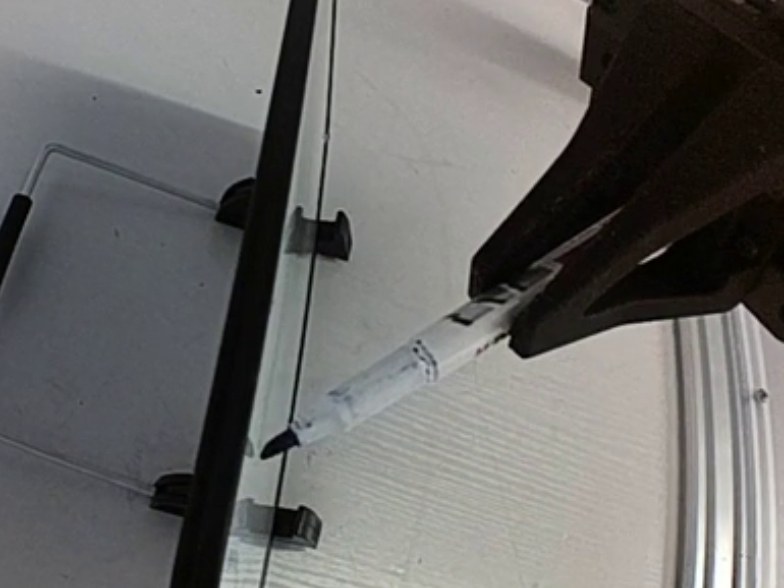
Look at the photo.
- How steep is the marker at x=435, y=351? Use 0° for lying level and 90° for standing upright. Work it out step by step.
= Ends: right x=601, y=232; left x=263, y=460
Axis, left to right (right, down, forward): x=0.80, y=-0.50, z=0.32
Up: x=0.43, y=-0.47, z=-0.77
Result: 19°
